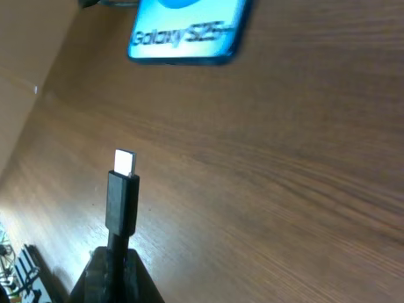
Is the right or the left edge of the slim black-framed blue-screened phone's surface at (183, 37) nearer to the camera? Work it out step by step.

Normal (right, down, forward): [-0.54, -0.16, -0.83]
Result: the right edge

